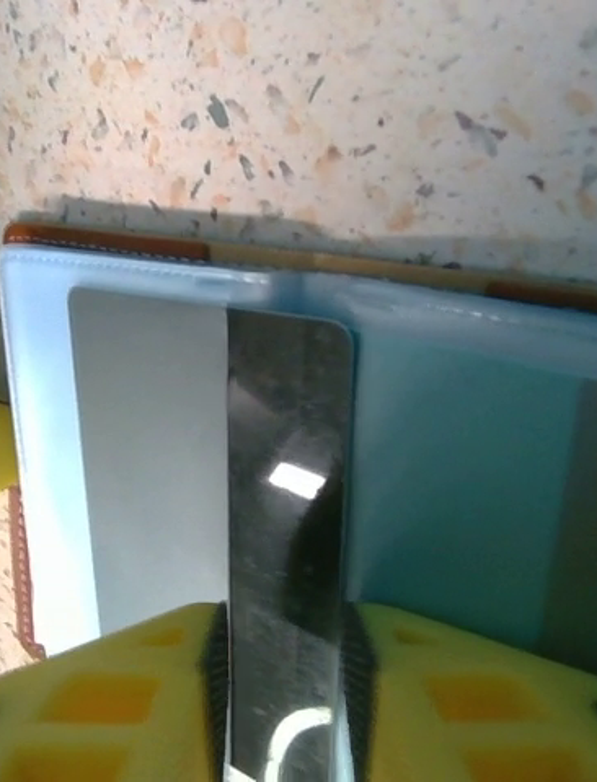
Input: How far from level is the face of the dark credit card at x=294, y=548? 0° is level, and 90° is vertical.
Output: 4°
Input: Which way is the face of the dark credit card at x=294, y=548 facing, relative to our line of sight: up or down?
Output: down
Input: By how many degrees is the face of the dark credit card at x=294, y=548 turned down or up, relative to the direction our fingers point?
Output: up by 11°
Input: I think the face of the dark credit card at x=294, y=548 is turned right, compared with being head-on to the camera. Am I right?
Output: no
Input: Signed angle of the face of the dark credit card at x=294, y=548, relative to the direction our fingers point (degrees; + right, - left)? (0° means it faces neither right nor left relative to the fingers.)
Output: -32
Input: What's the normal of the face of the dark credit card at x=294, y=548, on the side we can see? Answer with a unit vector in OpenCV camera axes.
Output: (-0.51, 0.23, -0.83)
